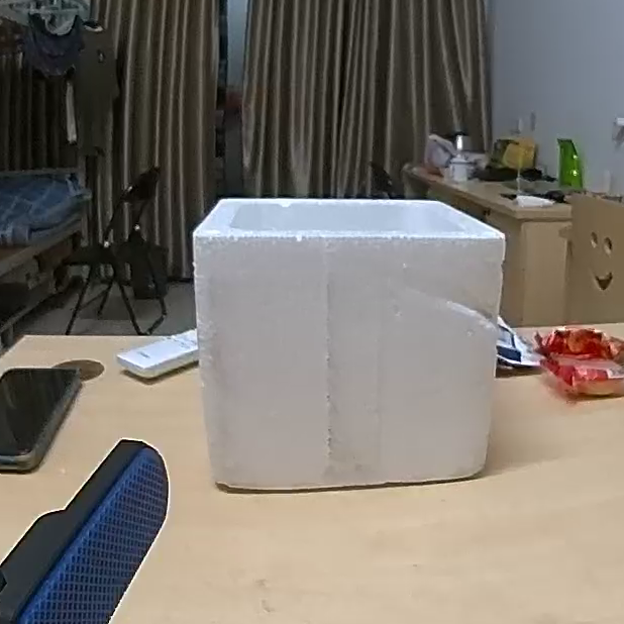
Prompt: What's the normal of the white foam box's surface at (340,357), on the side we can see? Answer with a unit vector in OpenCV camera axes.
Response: [0.05, 0.30, -0.95]

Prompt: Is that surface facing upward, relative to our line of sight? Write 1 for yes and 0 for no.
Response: 0

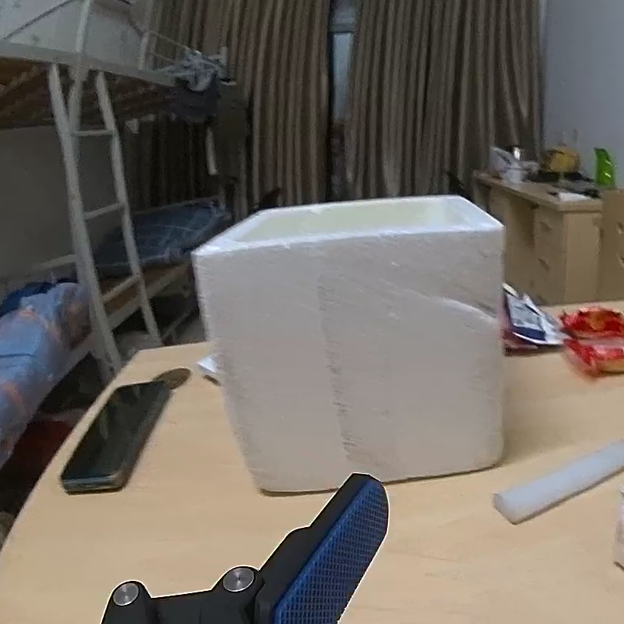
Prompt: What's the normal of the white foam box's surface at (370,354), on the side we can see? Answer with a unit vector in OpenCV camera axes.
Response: [-0.12, 0.34, -0.93]

